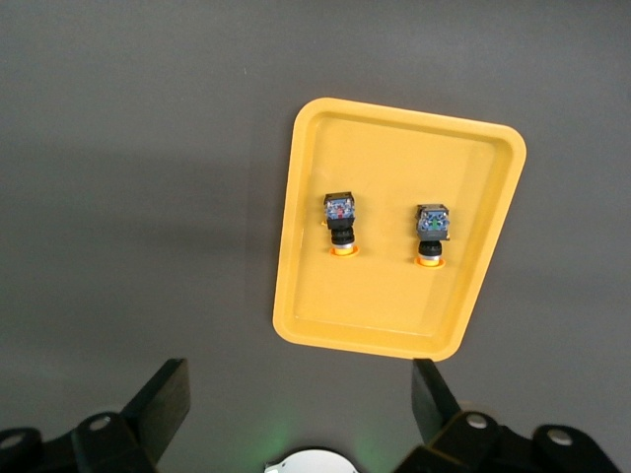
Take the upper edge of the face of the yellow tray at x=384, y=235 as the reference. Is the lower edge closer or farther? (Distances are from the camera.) farther
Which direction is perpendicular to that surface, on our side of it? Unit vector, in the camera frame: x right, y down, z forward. [-0.05, 0.39, -0.92]
